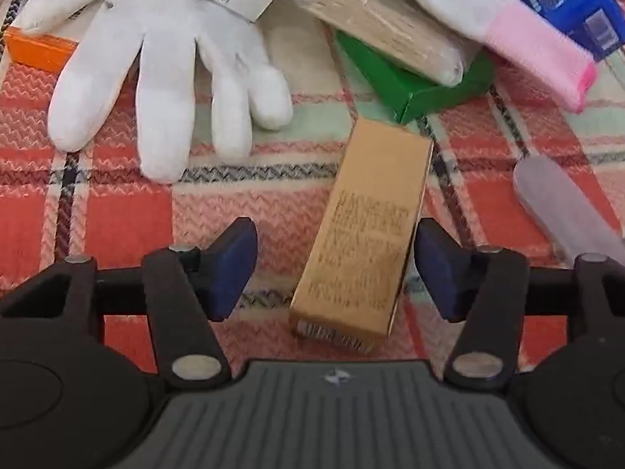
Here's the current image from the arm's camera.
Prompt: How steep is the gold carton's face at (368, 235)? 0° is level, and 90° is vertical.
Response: 6°

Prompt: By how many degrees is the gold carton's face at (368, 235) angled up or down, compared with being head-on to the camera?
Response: 26° up

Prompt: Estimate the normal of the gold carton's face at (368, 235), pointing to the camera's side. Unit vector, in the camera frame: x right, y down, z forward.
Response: (0.08, -0.43, -0.90)

